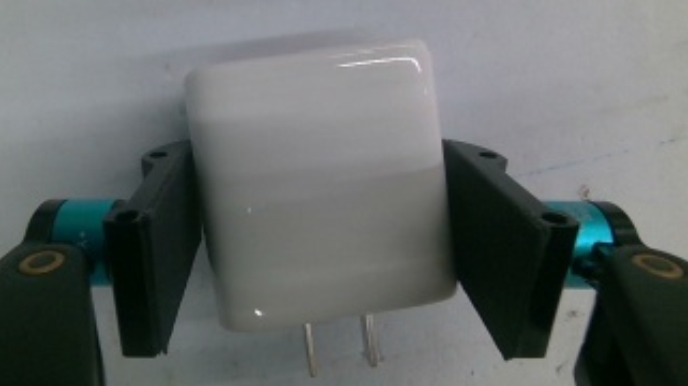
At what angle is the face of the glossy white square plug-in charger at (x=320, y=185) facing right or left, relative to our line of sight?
8 degrees right.
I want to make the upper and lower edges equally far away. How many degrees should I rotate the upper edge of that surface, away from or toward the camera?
Turn it 6 degrees away from the camera.
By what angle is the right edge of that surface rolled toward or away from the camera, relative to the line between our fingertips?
3 degrees away from the camera.
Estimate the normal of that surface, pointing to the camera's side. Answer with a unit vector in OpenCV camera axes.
(0.19, 0.12, -0.98)
